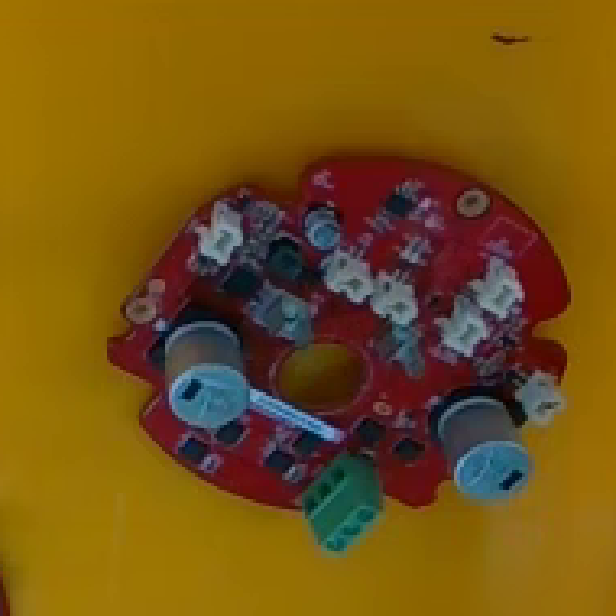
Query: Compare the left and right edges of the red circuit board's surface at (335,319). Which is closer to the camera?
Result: left
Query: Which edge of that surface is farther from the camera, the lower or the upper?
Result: lower
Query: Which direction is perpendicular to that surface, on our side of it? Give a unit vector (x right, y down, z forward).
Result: (0.16, 0.60, -0.78)
